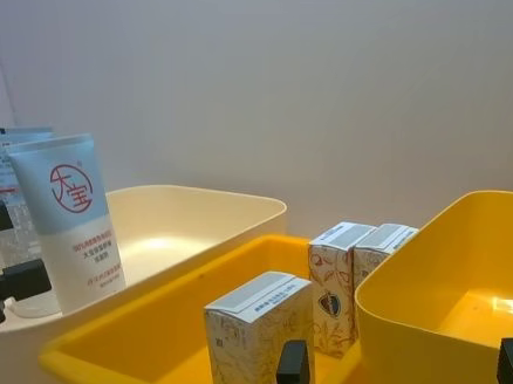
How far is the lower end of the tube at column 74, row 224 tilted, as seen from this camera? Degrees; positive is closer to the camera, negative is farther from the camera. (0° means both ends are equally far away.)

-4

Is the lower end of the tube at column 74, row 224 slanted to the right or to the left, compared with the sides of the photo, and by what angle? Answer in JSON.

{"direction": "right", "degrees": 14}

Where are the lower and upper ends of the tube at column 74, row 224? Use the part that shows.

column 94, row 306 and column 52, row 137

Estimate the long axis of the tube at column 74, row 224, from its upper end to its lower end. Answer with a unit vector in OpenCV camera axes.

(0.14, 0.99, 0.05)

